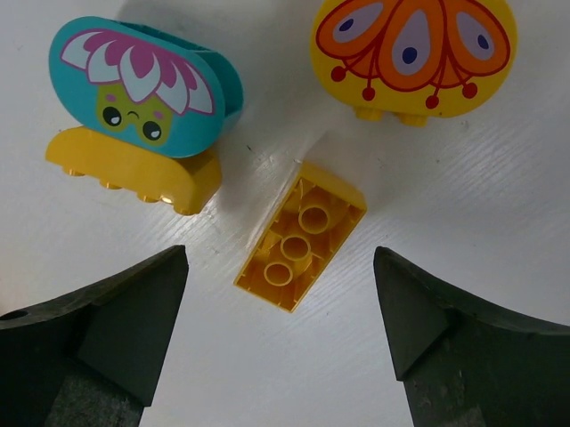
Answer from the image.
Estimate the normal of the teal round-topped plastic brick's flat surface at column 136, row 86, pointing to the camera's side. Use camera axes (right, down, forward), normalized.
x=-0.10, y=0.39, z=-0.91
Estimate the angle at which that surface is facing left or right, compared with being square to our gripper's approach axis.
Left by 5 degrees.
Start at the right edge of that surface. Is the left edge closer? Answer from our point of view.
No.
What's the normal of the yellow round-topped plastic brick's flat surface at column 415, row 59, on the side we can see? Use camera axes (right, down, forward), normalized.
x=-0.11, y=0.42, z=-0.90
